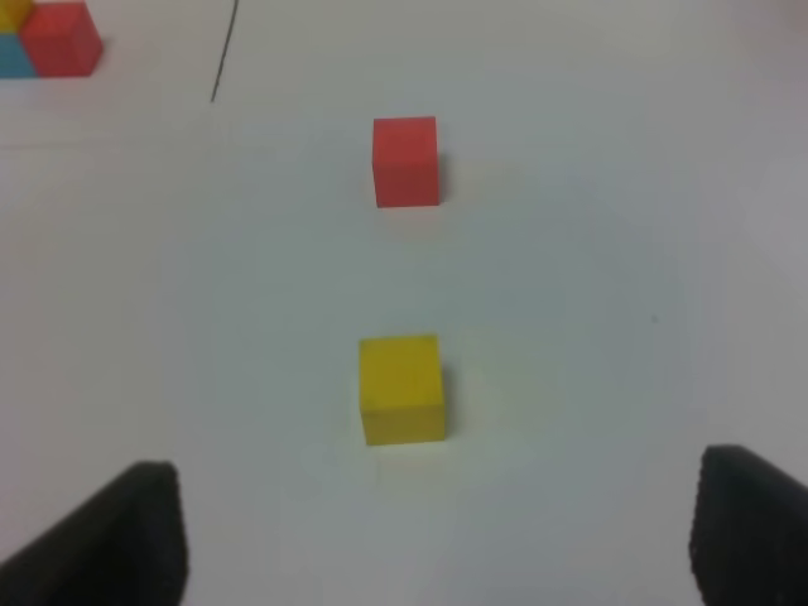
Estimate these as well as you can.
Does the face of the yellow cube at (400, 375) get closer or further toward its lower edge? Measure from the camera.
Closer
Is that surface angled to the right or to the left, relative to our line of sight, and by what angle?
4° left
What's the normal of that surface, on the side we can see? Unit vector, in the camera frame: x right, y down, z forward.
x=-0.06, y=-0.61, z=-0.79
